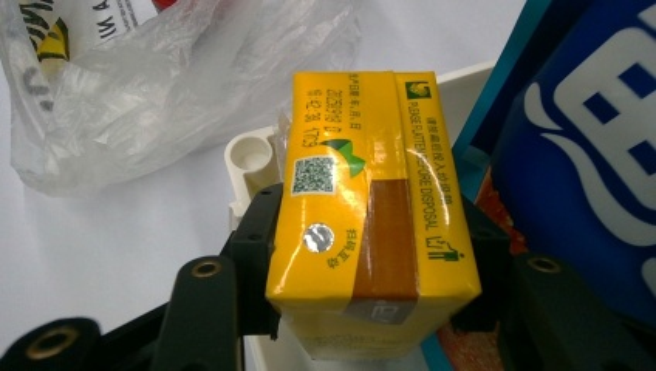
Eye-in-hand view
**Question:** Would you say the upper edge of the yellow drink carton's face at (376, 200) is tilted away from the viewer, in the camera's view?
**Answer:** yes

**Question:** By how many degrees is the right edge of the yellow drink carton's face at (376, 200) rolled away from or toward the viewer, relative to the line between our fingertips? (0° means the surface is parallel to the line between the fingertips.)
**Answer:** 1 deg toward the viewer

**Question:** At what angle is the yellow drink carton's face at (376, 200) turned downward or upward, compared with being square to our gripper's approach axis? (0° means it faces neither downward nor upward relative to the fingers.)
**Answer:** 43 deg upward

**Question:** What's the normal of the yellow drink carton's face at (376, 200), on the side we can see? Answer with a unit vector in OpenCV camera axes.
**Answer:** [-0.01, -0.43, -0.90]

